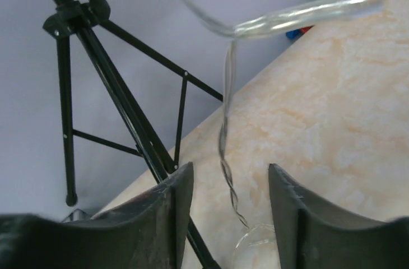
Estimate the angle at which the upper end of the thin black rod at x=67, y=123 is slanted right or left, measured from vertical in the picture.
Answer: 3 degrees left
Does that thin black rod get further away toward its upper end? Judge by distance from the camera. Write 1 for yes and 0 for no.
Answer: 0
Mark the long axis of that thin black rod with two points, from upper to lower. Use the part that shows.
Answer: x=62, y=36 and x=72, y=206
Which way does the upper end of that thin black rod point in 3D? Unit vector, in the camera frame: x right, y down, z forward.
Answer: x=0.25, y=-0.80, z=-0.54
